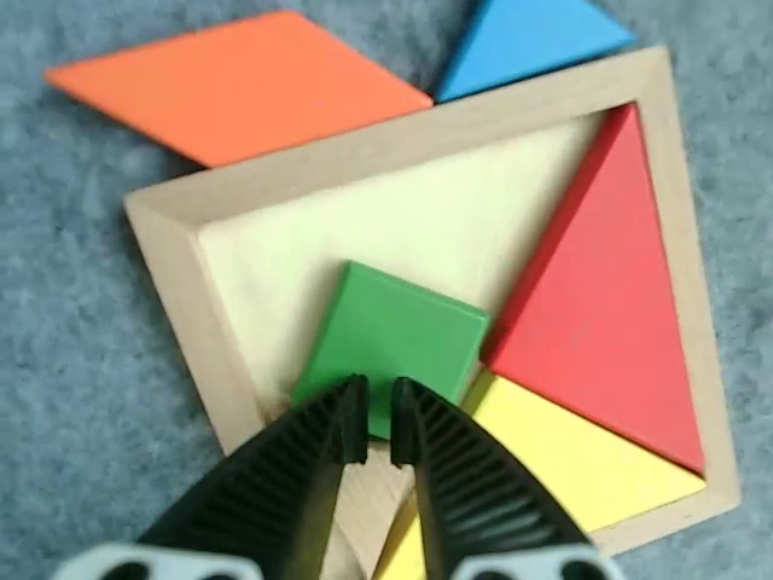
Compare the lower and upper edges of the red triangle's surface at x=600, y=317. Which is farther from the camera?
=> Lower
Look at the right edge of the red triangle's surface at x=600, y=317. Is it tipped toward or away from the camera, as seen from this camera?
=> Away
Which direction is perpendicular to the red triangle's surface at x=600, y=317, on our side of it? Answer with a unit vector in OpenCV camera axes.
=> (0.17, 0.17, -0.97)
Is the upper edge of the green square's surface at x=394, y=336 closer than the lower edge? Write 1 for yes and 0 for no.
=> 1
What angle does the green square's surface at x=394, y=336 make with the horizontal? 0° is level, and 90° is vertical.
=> 1 degree
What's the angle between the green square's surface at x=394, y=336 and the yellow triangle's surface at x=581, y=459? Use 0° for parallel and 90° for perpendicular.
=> 2 degrees
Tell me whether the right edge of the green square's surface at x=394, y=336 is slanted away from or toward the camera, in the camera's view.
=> Away
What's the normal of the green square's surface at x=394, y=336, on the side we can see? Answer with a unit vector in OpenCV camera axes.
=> (0.13, 0.17, -0.98)
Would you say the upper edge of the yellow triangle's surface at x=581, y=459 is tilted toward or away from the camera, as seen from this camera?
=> Toward
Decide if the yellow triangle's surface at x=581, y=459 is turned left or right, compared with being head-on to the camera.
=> Right
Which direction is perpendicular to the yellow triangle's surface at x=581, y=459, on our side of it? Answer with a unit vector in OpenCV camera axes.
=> (0.16, 0.19, -0.97)
